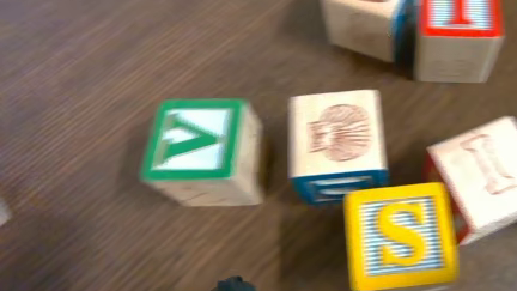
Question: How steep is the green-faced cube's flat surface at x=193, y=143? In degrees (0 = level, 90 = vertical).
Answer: 2 degrees

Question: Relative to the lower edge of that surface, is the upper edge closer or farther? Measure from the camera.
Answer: farther

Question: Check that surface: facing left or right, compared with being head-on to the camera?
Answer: left

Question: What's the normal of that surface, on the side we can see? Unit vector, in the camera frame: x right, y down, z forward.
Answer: [-0.28, -0.39, -0.88]

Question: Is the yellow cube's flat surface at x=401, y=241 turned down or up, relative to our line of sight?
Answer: up

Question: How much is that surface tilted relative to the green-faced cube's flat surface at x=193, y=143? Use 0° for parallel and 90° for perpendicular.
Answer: 2 degrees

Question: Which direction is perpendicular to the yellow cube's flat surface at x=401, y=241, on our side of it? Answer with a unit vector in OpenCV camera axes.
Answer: [-0.31, -0.41, -0.86]

